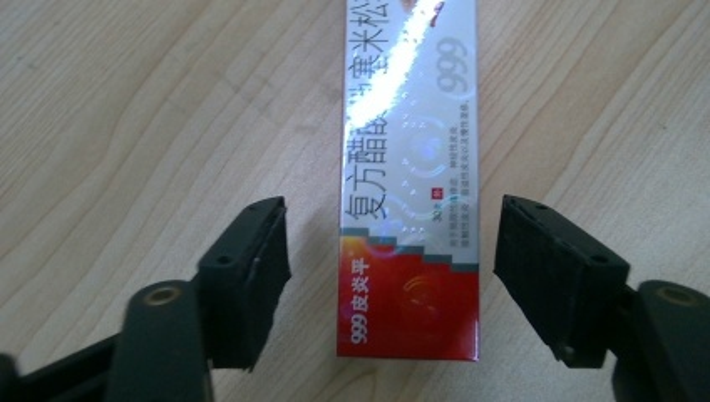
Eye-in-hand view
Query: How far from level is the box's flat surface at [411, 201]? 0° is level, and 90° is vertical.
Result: 1°
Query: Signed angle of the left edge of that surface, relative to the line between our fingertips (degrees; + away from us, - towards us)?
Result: 2
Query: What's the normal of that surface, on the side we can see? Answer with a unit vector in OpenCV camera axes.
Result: (-0.04, -0.10, -0.99)
